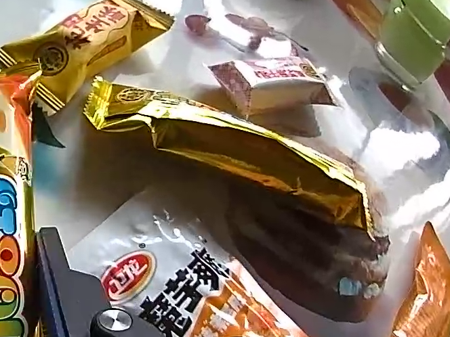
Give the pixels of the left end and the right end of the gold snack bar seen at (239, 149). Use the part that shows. (90, 90) and (380, 214)
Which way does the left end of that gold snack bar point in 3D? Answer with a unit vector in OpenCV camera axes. x=-0.90, y=-0.36, z=-0.26
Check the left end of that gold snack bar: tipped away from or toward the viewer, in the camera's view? toward the viewer
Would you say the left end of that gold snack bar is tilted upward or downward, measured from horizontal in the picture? upward
